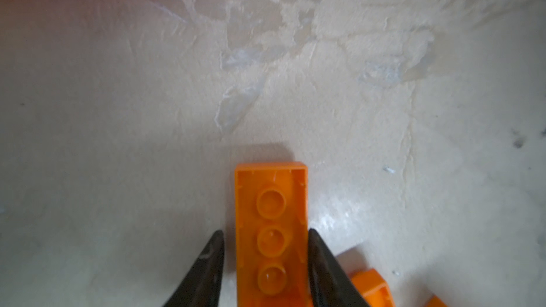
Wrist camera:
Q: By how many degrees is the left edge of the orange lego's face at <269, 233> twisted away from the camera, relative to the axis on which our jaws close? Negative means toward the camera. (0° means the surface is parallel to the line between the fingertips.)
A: -1
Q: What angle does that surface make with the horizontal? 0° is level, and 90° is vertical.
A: 3°
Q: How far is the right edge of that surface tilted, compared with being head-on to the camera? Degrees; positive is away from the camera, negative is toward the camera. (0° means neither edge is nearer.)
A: 3
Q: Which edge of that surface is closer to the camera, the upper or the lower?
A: the upper edge
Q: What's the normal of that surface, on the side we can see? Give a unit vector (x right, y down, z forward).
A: x=0.07, y=0.14, z=-0.99
